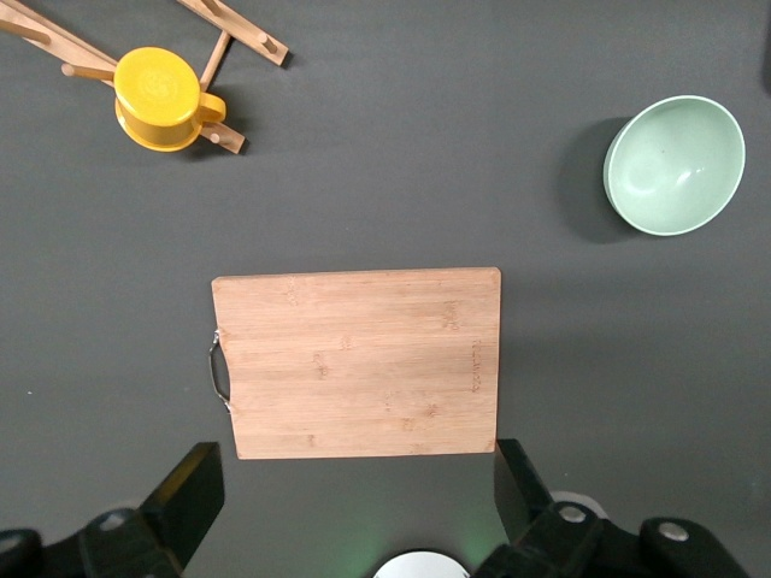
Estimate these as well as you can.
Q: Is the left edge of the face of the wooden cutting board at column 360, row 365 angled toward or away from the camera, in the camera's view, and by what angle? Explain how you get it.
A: Normal (right, down, forward): x=-0.01, y=0.27, z=-0.96
Result: 4 degrees away
